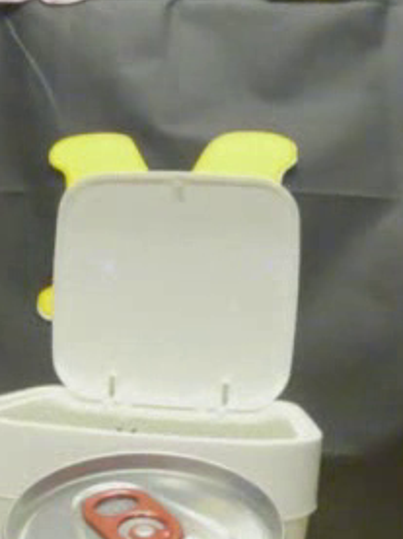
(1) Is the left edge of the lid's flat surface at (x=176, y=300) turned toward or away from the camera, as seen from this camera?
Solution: away from the camera
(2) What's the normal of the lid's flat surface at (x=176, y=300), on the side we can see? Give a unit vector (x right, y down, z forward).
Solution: (-0.10, -0.02, -0.99)
